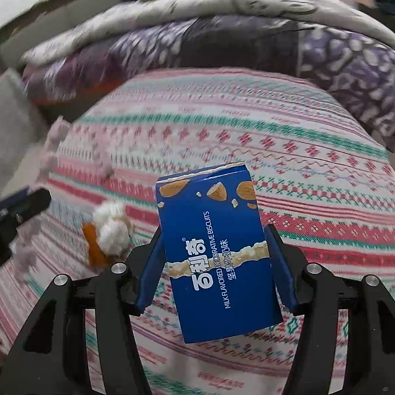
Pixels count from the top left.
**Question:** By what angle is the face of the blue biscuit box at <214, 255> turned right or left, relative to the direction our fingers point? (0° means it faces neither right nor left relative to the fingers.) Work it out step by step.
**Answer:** Normal (right, down, forward): x=-0.08, y=-0.27, z=-0.96
Fingers: x=0.09, y=-0.34, z=0.93
Result: 1 deg right

